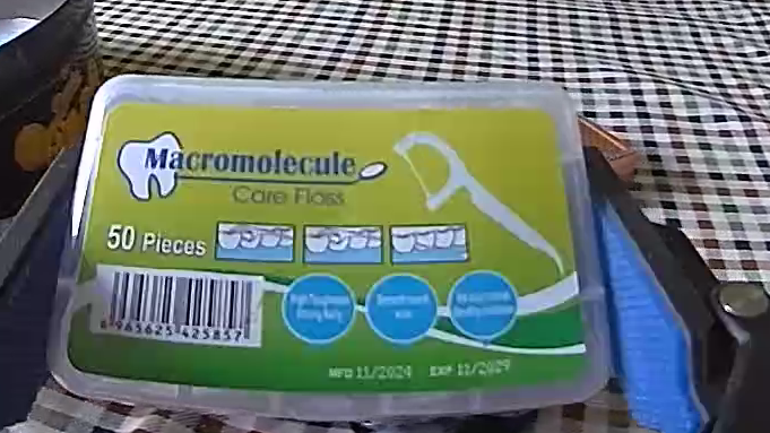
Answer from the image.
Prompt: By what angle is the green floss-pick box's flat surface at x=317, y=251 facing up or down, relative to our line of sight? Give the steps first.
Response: Normal (right, down, forward): (0.08, -0.31, -0.95)
Result: 15 deg up.

